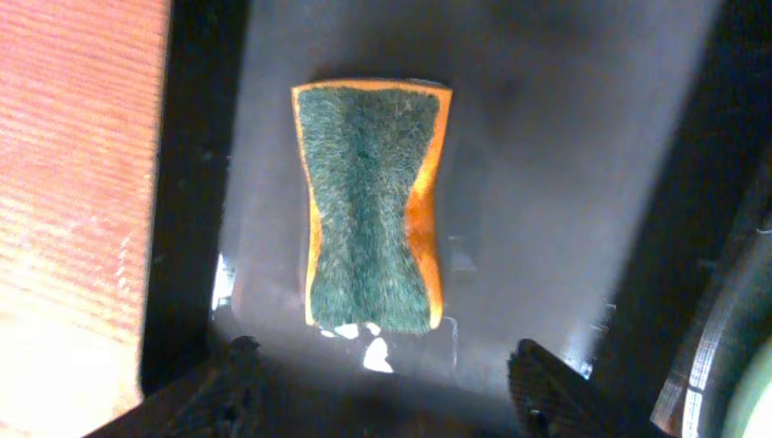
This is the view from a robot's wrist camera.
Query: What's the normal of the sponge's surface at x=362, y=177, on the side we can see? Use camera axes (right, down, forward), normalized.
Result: (-0.02, 0.22, -0.97)
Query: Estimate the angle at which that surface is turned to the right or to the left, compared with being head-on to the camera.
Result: To the left by 5 degrees
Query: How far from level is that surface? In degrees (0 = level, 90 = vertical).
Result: 3 degrees
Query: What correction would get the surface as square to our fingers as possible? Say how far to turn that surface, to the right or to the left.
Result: Turn it to the right by 1 degree
